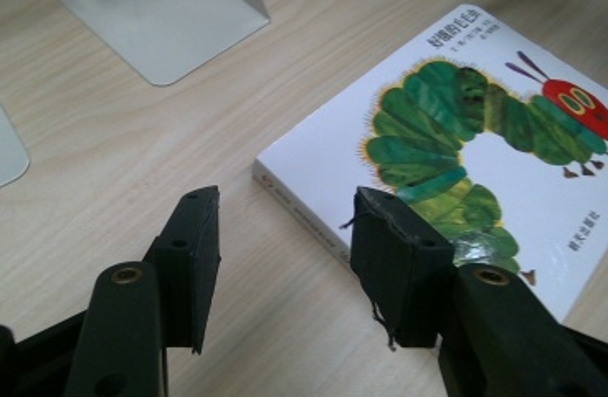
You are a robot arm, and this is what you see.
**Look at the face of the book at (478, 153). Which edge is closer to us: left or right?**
Left

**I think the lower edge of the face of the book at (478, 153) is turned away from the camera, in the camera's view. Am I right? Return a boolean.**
False

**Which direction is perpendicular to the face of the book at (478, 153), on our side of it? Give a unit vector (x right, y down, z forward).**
x=0.20, y=-0.44, z=-0.88

